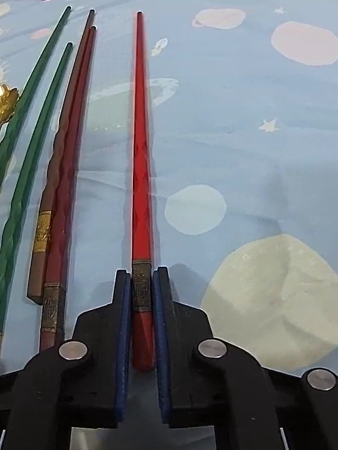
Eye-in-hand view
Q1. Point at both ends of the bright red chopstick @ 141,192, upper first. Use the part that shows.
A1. 139,12 and 143,371

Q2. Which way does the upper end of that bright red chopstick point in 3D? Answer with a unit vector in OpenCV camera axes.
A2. [-0.05, -0.85, 0.53]

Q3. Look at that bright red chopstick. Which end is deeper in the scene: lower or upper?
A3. the upper end

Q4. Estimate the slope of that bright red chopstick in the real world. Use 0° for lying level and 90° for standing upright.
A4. 2°

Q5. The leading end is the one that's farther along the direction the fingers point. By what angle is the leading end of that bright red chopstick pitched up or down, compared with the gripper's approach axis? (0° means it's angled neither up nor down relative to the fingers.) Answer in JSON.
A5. {"direction": "up", "degrees": 38}

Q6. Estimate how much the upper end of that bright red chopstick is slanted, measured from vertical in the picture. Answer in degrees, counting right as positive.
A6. -1

